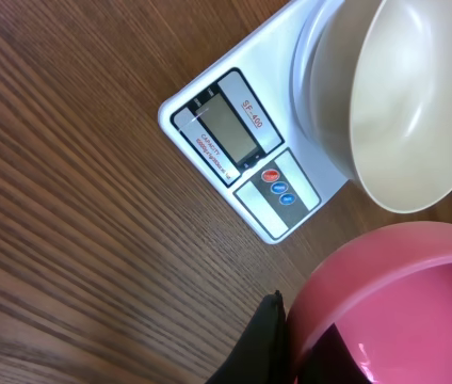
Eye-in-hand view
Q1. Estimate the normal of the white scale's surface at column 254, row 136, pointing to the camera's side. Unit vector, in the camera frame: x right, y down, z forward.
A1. [0.33, 0.42, -0.85]

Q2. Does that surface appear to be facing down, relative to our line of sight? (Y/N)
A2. Y

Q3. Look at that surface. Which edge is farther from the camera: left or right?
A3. The right edge

